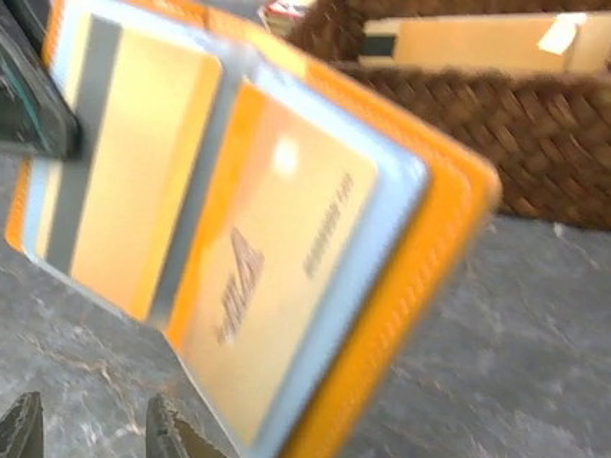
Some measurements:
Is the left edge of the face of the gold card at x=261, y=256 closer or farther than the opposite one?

farther

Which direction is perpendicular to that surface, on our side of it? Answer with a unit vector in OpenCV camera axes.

(-0.76, -0.04, -0.65)

